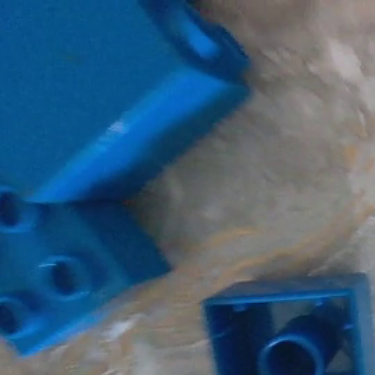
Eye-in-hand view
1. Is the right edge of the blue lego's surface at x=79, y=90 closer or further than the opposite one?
Closer
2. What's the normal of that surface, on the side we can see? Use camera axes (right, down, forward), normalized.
(-0.41, 0.05, -0.91)
